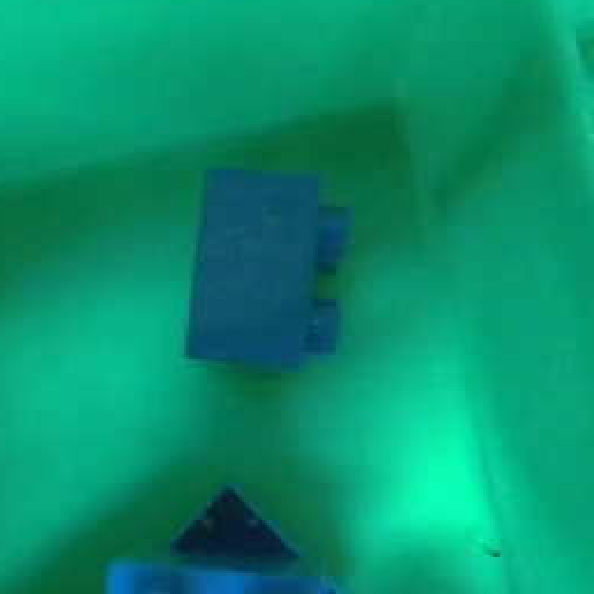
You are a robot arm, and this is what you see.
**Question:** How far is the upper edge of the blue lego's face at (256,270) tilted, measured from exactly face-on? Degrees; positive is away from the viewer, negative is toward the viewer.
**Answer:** 10

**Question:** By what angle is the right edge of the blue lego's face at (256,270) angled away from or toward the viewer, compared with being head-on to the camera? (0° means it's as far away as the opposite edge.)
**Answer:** 0 deg

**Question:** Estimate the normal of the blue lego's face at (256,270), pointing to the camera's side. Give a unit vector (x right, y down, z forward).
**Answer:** x=0.04, y=-0.14, z=-0.99

